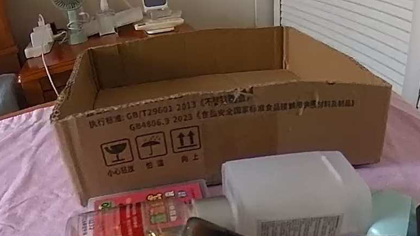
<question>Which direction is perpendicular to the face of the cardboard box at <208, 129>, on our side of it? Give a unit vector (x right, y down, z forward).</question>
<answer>(0.20, 0.39, -0.90)</answer>
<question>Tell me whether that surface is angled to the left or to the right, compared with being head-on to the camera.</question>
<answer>right</answer>
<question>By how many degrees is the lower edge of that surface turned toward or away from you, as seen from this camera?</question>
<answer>25° away</answer>
